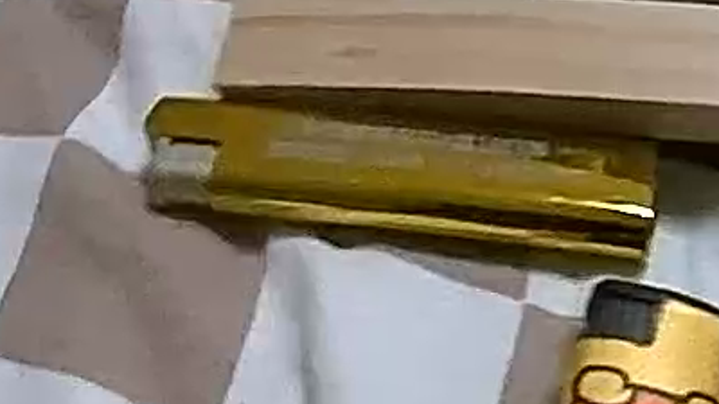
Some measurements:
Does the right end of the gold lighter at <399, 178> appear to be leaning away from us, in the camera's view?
no
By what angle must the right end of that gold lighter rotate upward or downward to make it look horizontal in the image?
turn it 8° upward
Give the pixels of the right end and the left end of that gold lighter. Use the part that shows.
<654, 217> and <143, 147>
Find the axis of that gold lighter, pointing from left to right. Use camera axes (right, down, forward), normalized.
x=0.97, y=0.14, z=-0.20
